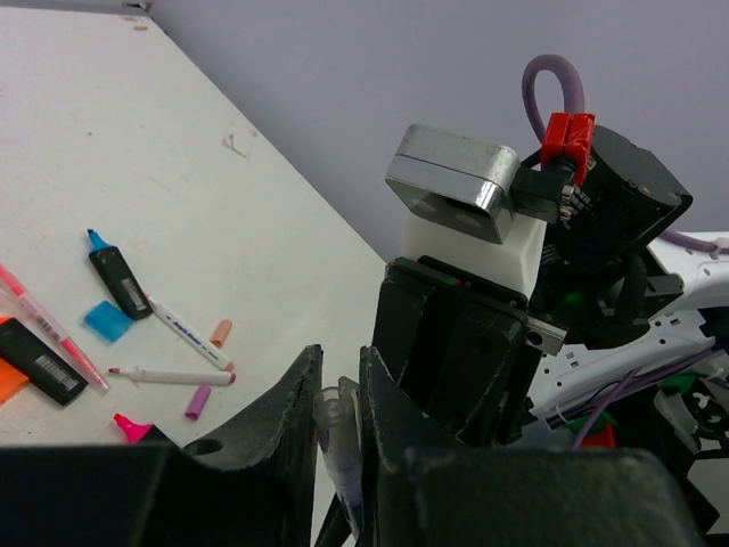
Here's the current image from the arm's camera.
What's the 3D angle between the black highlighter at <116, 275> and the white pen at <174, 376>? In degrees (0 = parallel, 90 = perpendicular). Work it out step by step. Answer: Ends: lower <142, 318>; upper <89, 229>
Axis, upper to lower (right, down, forward): x=0.56, y=0.83, z=-0.10
Other ends: right <235, 380>; left <108, 372>
Other axis, left to right: x=0.71, y=0.22, z=0.67
Result: 60 degrees
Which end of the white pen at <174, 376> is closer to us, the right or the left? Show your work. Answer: Ends: right <235, 380>; left <108, 372>
Axis, left to right (right, down, forward): x=0.71, y=0.22, z=0.67
Result: the left end
